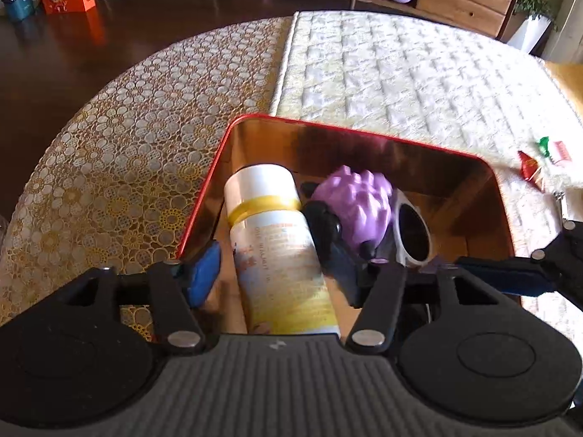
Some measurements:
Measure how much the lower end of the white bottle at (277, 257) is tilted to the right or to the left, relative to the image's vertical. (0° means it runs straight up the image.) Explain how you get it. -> Ends: lower (303, 347); upper (252, 165)
Result: 16 degrees to the right
